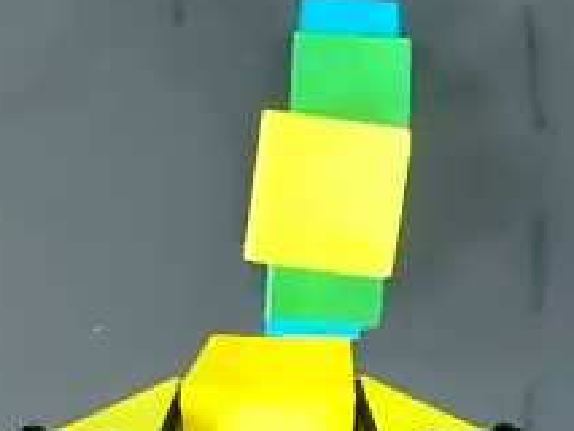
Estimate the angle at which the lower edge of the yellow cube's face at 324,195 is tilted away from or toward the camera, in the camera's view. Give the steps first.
Normal (right, down, forward): [-0.04, 0.11, -0.99]
Result: 4° away
